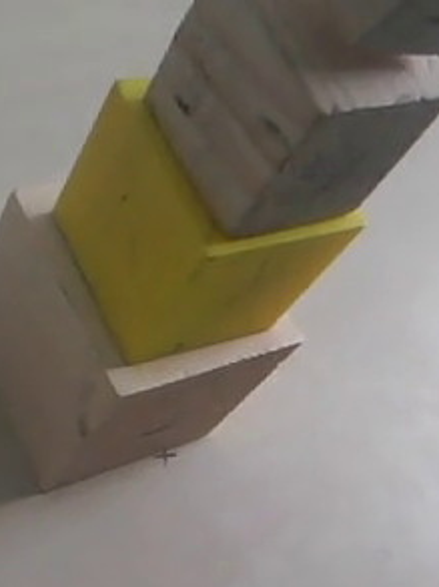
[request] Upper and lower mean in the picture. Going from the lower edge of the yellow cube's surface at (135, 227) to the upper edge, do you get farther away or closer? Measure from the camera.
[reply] Closer.
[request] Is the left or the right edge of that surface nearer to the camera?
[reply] Right.
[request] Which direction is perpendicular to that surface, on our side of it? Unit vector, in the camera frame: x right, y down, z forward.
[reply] x=-0.76, y=0.17, z=-0.62
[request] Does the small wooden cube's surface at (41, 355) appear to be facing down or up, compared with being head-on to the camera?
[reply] Down.
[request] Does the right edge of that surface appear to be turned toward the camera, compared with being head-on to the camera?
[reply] Yes.
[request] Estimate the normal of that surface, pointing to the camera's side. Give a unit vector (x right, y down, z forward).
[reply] x=-0.77, y=0.18, z=-0.61
